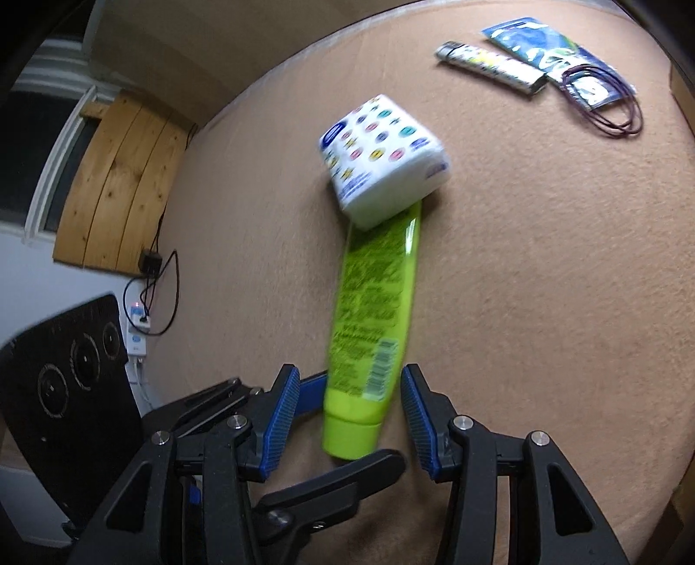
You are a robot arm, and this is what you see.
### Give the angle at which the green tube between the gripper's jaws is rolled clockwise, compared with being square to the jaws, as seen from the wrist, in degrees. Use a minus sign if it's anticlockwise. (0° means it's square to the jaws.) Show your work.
Ends: upper [392, 196]; lower [342, 458]
Axis, lower to upper (right, down, forward): (0.19, -0.96, 0.18)
Fingers: (0.00, -0.19, 0.98)
Result: 12

